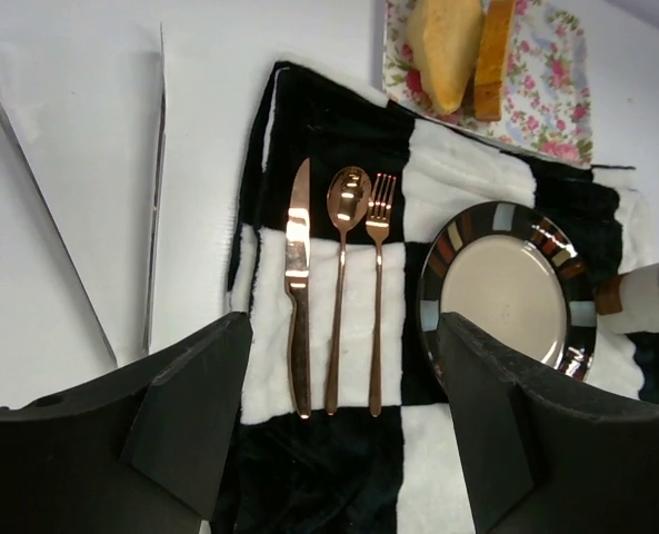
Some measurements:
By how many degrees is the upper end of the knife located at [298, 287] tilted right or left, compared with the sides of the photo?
0°.
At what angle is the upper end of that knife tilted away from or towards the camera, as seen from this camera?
Away by 7°.
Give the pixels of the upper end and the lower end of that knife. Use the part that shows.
[298, 158] and [298, 419]
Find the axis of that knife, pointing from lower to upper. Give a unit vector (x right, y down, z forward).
(-0.01, -0.99, 0.16)
